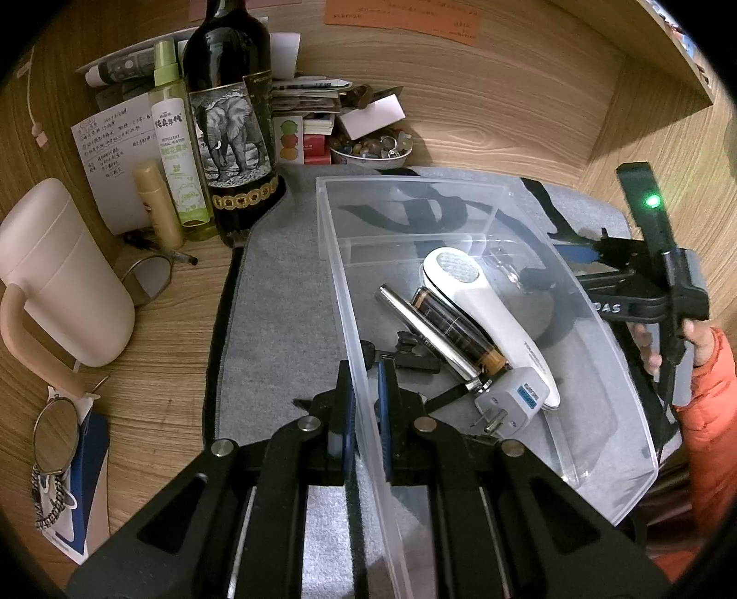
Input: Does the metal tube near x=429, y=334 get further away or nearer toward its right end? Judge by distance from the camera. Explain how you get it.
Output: Ends: right x=479, y=382; left x=379, y=287
Axis, left to right (right, down, forward): [0.65, 0.64, -0.40]
Result: nearer
